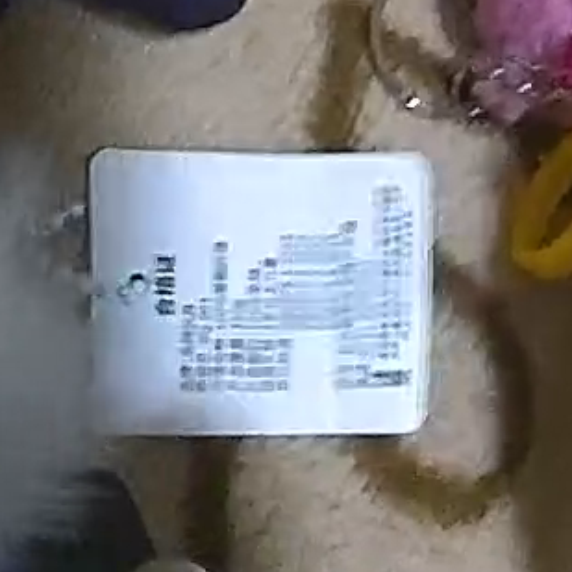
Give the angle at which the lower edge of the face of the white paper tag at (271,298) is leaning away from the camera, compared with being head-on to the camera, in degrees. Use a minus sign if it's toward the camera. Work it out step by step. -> Normal (right, down, forward): [0.30, -0.10, -0.95]
Result: -5
